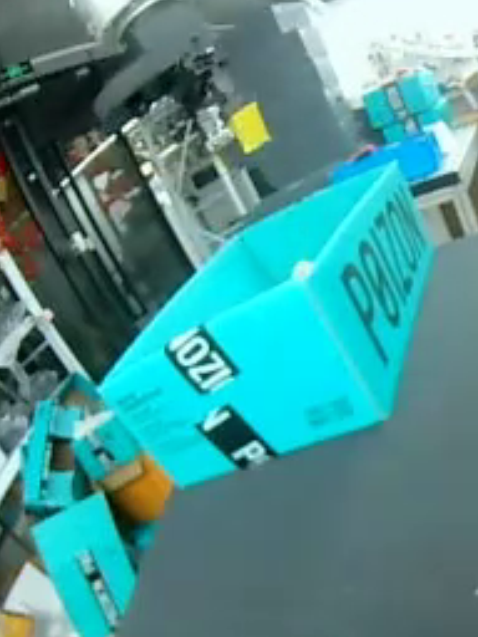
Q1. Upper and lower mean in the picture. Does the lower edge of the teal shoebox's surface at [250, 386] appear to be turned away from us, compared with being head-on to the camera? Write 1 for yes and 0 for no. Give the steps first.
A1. Normal (right, down, forward): x=-0.36, y=0.49, z=-0.79
Result: 1

